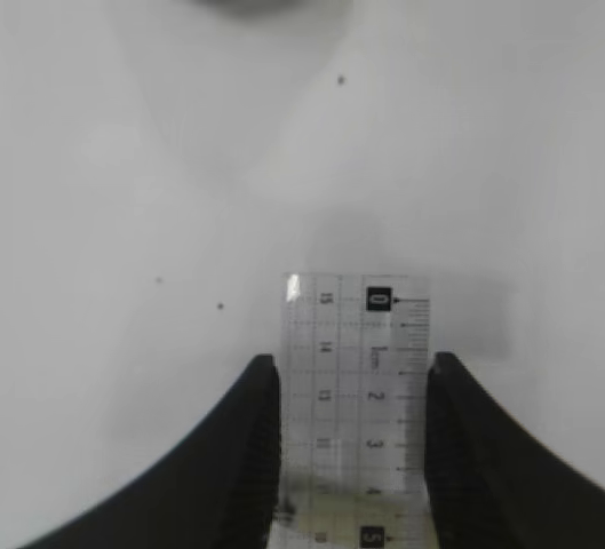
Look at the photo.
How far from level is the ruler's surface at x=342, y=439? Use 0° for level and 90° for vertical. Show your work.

Normal (right, down, forward): [-0.21, 0.02, -0.98]
Up: [-0.10, 0.15, -0.98]
Result: 9°.

